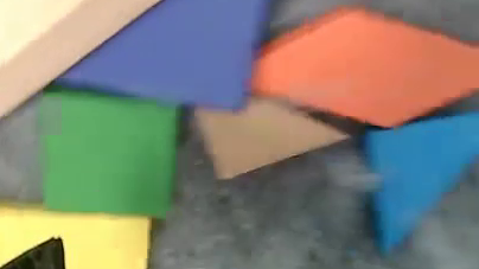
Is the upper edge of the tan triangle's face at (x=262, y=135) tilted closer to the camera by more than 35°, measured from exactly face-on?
no
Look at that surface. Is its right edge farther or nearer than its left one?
farther
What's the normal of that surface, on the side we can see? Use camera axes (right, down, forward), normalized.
(0.23, 0.33, -0.92)
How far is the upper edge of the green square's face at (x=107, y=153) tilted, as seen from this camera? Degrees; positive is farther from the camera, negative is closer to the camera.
-21
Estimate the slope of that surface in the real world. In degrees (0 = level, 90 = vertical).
2°
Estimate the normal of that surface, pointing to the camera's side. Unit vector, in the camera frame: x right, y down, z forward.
(0.25, 0.33, -0.91)
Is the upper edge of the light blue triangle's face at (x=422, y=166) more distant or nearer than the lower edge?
nearer
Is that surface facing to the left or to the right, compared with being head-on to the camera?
right
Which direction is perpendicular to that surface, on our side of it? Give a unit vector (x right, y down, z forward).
(0.21, 0.41, -0.89)
